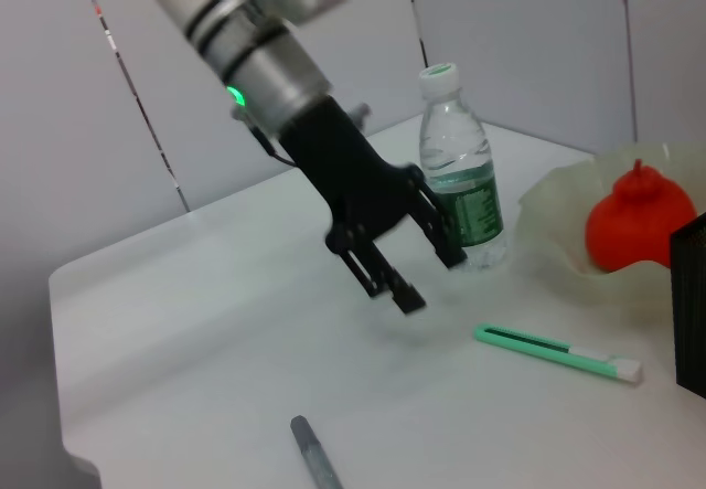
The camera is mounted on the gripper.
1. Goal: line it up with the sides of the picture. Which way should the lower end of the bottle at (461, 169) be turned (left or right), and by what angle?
Turn it 16° left.
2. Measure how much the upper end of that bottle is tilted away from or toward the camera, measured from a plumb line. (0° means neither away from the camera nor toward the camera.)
6° away.
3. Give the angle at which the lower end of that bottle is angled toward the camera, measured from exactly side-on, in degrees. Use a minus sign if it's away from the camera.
-18
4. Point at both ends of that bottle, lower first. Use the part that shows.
(490, 267) and (432, 67)
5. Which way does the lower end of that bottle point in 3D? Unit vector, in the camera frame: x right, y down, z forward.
[0.33, 0.88, 0.35]
